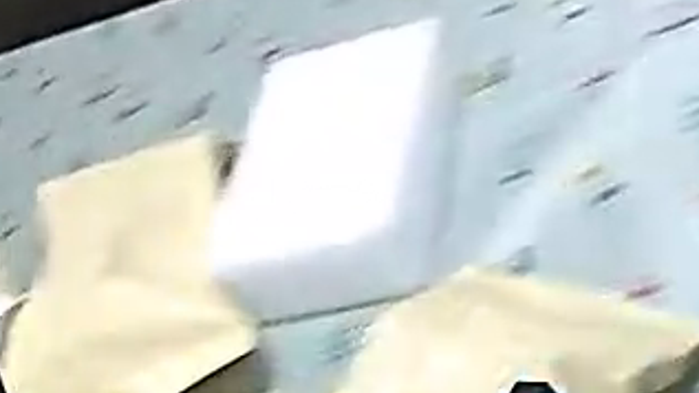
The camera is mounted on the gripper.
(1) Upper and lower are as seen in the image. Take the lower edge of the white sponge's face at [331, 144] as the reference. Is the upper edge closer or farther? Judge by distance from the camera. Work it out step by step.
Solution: Normal (right, down, forward): (-0.45, -0.66, -0.60)
Result: farther
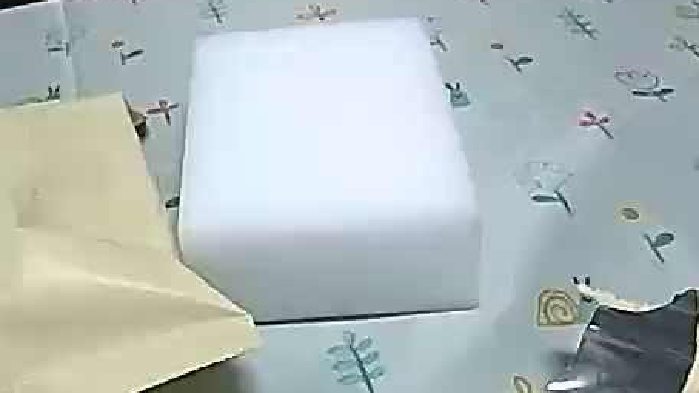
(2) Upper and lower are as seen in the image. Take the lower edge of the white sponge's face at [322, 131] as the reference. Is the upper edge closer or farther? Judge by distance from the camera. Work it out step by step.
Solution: Normal (right, down, forward): (-0.06, -0.78, -0.62)
Result: farther
